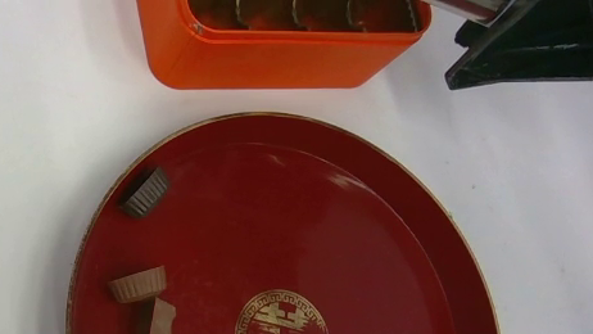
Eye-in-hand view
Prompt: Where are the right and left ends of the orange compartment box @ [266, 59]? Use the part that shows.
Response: [418, 63] and [133, 56]

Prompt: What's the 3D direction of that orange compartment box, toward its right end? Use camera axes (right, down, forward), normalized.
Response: [0.82, 0.02, 0.57]

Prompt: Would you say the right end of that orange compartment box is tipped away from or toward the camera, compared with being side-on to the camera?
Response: away

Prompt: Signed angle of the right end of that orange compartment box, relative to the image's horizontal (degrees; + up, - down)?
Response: -2

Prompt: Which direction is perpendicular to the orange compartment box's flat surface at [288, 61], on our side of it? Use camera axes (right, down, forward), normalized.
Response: [0.25, 0.91, -0.34]

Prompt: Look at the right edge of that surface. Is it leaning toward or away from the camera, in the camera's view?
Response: away

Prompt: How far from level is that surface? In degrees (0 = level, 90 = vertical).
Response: 88 degrees

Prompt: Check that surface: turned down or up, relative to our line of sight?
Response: down

